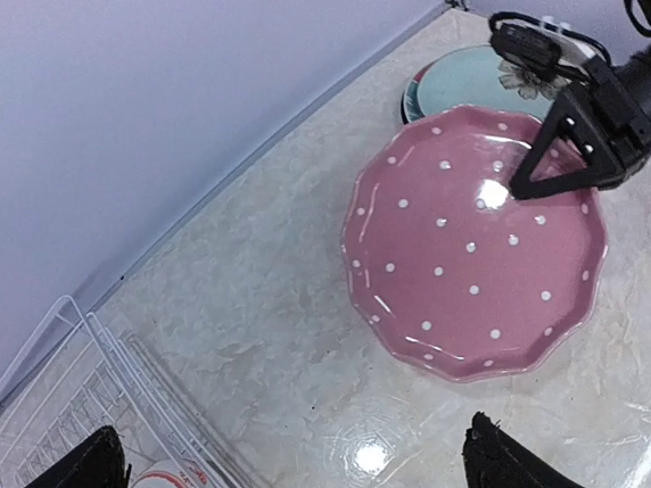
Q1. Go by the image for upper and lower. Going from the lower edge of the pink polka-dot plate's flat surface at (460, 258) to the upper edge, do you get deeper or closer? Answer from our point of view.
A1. deeper

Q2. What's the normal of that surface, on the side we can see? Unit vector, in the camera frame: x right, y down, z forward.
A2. (-0.44, -0.18, -0.88)

